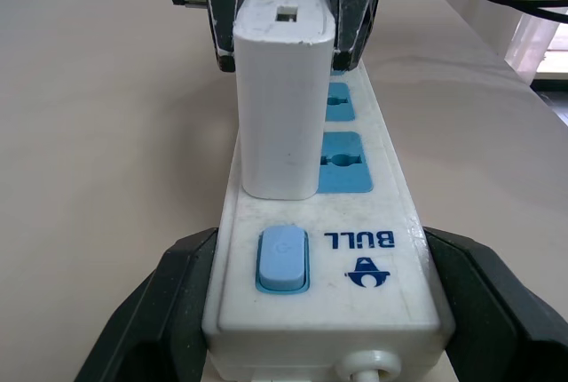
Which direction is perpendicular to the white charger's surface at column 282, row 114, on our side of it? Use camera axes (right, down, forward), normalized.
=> x=-0.07, y=0.68, z=-0.73
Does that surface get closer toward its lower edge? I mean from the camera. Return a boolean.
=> False
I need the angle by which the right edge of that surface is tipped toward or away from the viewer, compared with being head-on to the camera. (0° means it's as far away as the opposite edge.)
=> Toward by 5 degrees
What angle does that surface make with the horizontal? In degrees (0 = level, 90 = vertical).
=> 90 degrees
